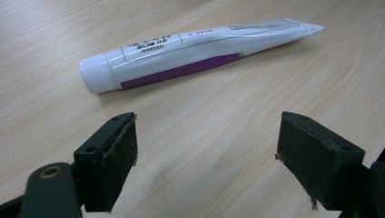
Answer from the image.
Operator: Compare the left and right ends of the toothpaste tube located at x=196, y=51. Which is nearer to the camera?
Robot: The left end.
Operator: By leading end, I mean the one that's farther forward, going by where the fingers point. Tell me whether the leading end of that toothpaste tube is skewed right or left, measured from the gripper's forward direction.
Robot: Right.
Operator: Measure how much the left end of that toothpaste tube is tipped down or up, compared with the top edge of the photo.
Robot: 14° down.
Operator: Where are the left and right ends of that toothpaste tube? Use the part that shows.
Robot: x=83, y=79 and x=322, y=21
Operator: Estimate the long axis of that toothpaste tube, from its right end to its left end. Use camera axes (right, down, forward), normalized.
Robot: x=-0.94, y=0.28, z=-0.18
